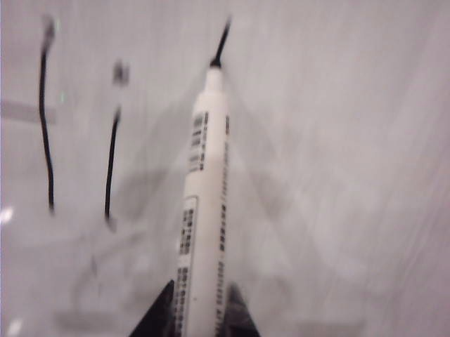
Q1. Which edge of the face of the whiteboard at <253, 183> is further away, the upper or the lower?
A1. the lower edge

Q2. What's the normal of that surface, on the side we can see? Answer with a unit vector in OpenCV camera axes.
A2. (-0.03, 0.36, -0.93)

